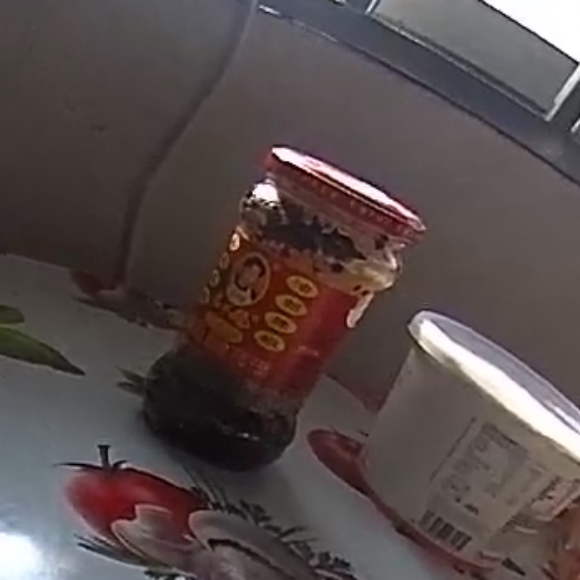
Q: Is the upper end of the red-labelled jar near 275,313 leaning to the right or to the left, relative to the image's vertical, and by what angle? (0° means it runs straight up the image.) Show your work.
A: Ends: upper 357,176; lower 195,455
Result: 30 degrees right
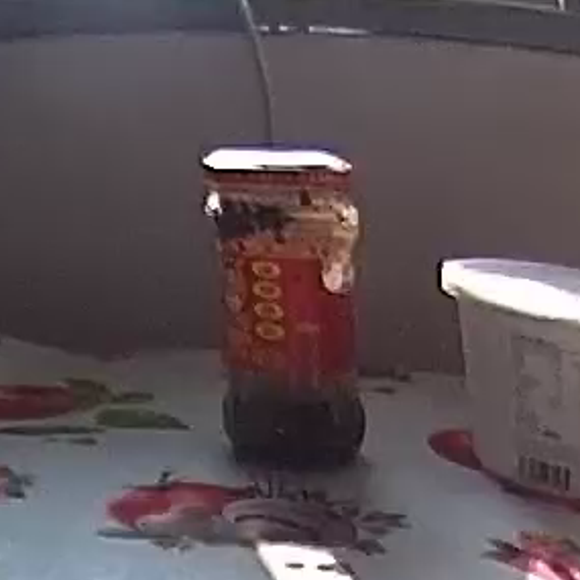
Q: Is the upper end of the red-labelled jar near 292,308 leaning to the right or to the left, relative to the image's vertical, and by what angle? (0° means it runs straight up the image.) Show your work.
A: Ends: upper 282,147; lower 293,470
Result: 2 degrees left
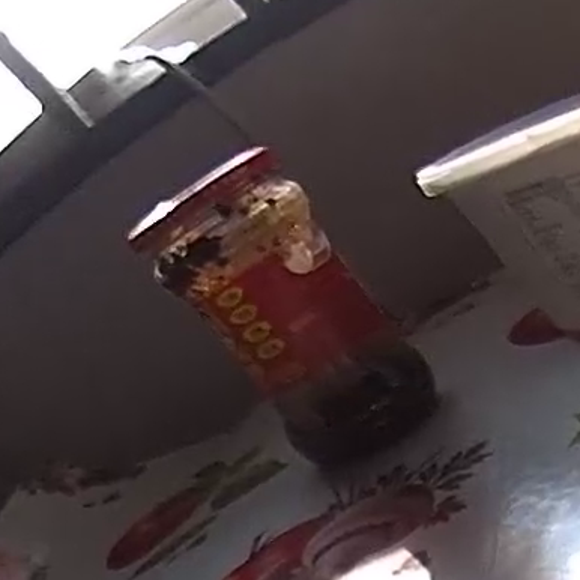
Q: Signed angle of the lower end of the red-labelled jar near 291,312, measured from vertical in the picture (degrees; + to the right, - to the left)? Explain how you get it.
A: Ends: lower 386,447; upper 193,182
Result: 36
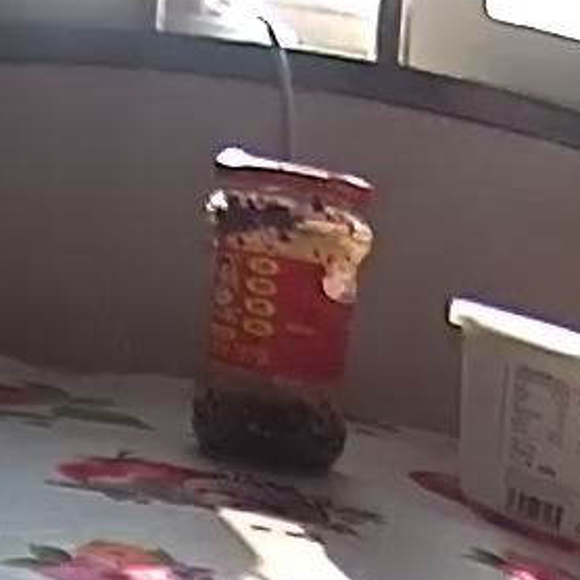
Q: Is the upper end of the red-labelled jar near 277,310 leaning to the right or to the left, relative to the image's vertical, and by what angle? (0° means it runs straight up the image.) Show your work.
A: Ends: upper 282,155; lower 268,466
Result: 3 degrees right
